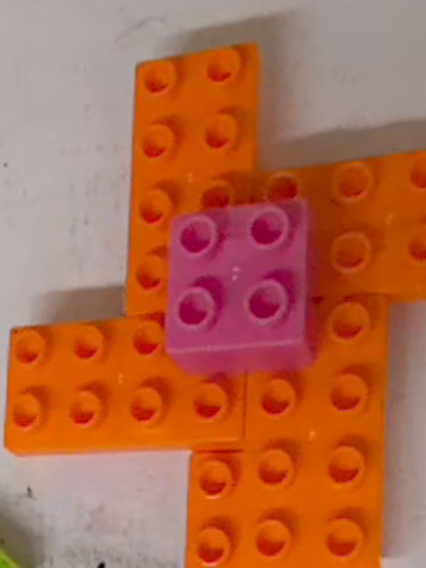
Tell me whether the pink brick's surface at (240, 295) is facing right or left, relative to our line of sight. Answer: left
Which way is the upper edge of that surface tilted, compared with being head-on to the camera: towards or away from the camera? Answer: away
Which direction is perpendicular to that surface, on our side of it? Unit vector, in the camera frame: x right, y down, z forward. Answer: (-0.27, -0.38, -0.89)
